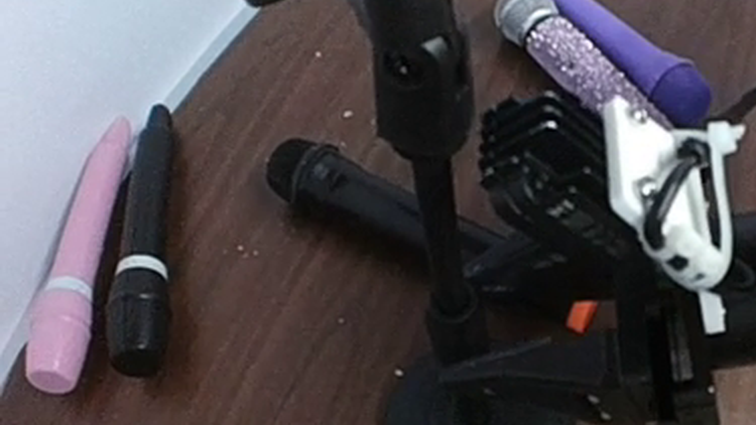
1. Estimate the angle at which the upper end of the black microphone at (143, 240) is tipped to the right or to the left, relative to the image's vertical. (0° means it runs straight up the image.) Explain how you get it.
Ends: upper (162, 105); lower (136, 375)
Result: 5 degrees right.
